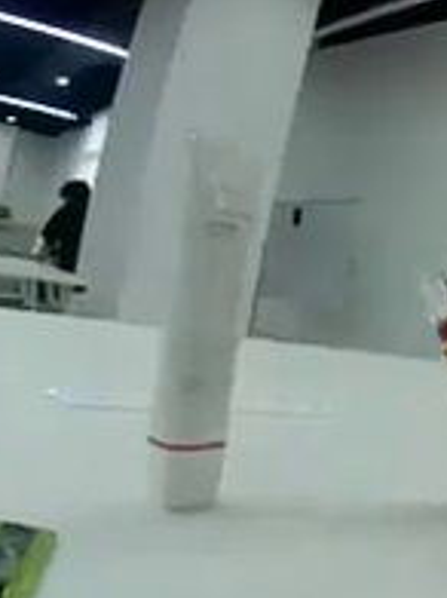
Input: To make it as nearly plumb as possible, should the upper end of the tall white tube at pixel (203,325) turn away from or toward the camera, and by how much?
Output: turn it 3 degrees away from the camera
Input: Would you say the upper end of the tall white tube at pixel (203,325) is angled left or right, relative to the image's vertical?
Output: right
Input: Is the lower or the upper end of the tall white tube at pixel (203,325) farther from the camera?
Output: lower
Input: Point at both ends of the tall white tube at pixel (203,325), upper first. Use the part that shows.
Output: (235,140) and (182,511)
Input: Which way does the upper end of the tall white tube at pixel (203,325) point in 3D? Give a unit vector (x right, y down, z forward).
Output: (0.15, -0.98, -0.10)
